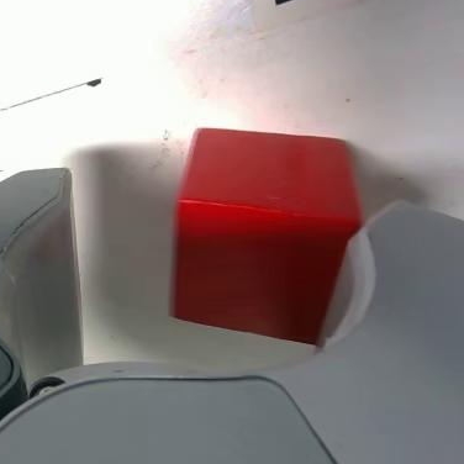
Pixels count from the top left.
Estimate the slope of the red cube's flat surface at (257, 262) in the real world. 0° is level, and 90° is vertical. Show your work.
Normal (right, down, forward): [-0.11, 0.50, -0.86]
Up: [-0.06, 0.57, -0.82]
Result: 5°
